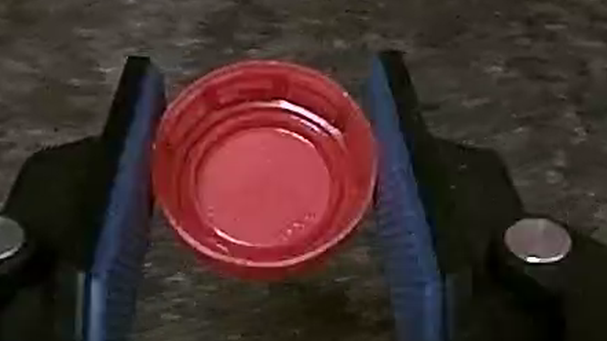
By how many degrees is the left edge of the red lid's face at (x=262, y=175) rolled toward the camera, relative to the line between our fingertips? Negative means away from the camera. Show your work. Normal (right, down, forward): (0.10, -0.22, -0.97)
Line between the fingertips: (1.00, -0.01, 0.06)
Result: 2
